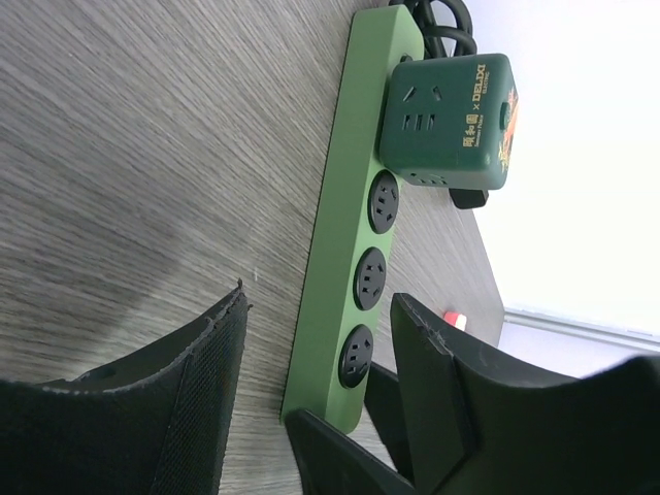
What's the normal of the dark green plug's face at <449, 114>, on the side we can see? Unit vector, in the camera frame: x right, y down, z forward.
(-0.52, -0.09, -0.85)
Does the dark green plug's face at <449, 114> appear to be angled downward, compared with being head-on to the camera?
No
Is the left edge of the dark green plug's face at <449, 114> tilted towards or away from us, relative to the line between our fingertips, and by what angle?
32 degrees away
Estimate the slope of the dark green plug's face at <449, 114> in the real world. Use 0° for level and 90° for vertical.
90 degrees
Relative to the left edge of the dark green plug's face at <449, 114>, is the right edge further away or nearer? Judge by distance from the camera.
Nearer
